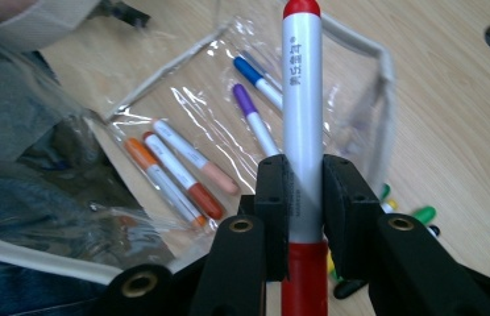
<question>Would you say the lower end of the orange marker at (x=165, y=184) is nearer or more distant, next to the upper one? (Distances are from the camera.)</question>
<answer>nearer</answer>
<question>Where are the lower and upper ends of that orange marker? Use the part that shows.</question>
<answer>(x=201, y=227) and (x=127, y=139)</answer>
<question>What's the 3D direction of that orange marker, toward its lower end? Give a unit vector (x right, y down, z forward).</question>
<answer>(0.66, 0.71, -0.24)</answer>
